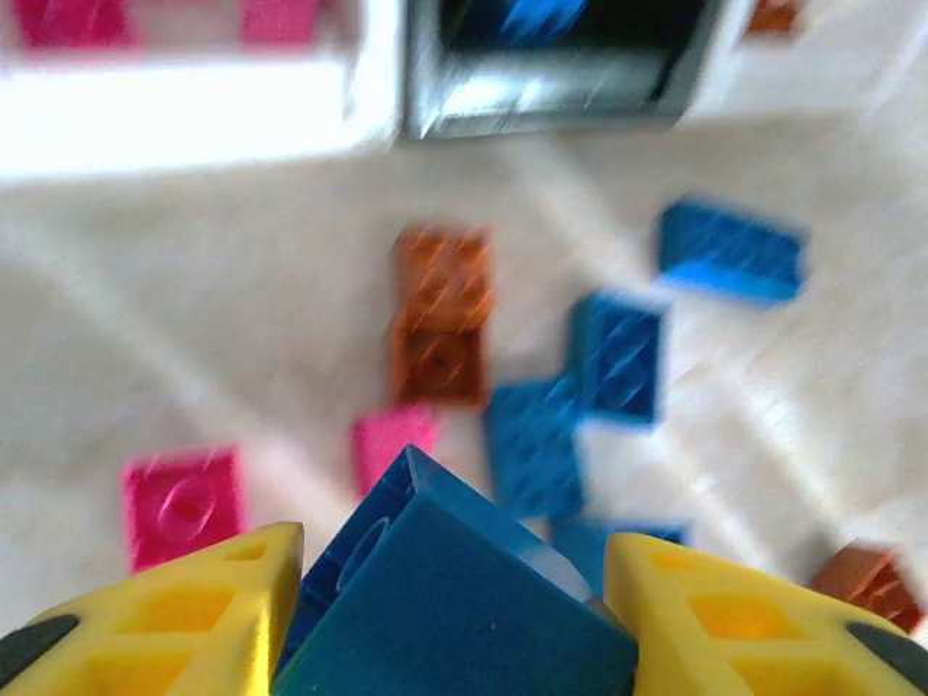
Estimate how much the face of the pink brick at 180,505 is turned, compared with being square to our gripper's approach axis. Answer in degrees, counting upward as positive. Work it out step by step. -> Normal (right, down, forward): (0.29, -0.16, -0.94)
Fingers: (-0.01, -0.43, 0.90)
Result: 35
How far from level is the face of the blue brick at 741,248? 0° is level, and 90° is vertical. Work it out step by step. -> Normal (right, down, forward): (0.29, -0.14, -0.95)
Up: (0.31, -0.16, -0.94)
Result: 2°
